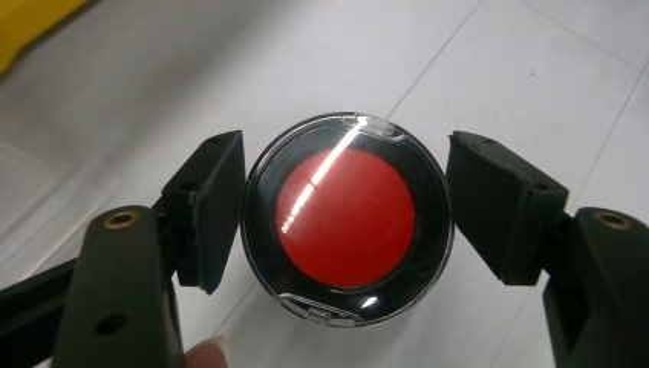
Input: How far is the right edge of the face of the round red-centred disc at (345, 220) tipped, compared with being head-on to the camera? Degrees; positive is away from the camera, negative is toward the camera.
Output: 4
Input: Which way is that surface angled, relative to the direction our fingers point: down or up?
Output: Up
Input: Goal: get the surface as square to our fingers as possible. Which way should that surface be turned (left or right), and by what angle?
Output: Turn it 1 degree left
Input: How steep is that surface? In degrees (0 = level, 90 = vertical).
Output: 8 degrees
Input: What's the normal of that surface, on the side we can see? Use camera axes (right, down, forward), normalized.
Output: x=0.01, y=-0.20, z=-0.98
